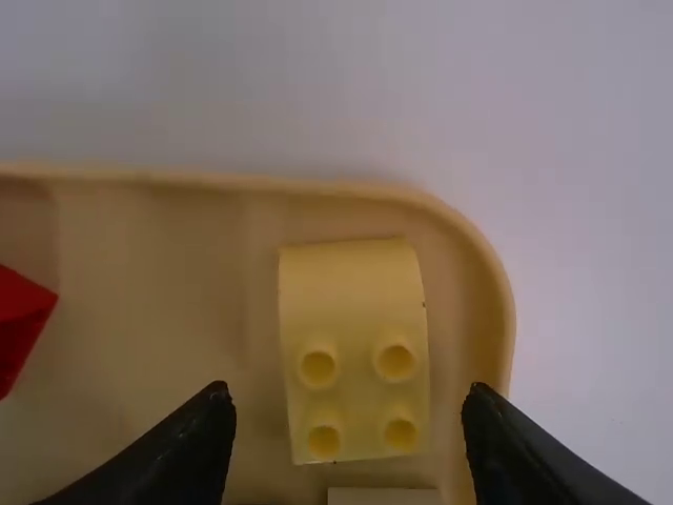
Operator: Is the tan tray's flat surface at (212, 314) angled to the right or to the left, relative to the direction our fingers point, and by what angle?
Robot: 0°.
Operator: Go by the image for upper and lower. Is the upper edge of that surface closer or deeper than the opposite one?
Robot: Closer.
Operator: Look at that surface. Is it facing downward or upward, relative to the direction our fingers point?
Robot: Upward.
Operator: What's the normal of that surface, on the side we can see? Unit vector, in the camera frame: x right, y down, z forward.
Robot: x=-0.03, y=0.11, z=-0.99
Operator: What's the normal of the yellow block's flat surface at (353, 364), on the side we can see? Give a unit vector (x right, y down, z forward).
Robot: x=-0.02, y=-0.06, z=-1.00
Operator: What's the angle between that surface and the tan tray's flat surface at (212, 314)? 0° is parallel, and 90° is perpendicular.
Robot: 10°.
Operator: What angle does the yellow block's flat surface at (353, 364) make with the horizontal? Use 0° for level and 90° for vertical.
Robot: 9°.
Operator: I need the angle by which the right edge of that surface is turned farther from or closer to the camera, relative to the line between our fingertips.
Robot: Farther from the camera by 1°.
